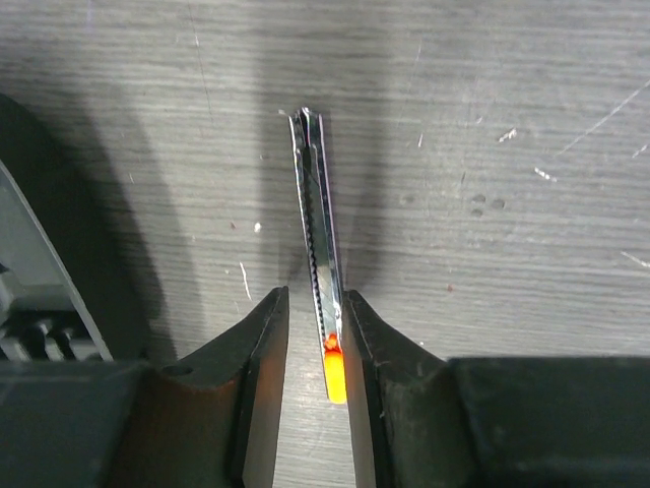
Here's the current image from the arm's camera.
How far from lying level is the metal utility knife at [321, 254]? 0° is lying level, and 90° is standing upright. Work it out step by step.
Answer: Ends: lower [337, 403]; upper [305, 107]
Axis, upper to lower (right, down, forward): x=0.09, y=0.88, z=0.46
Up: x=-0.09, y=0.49, z=-0.86
Result: 2°
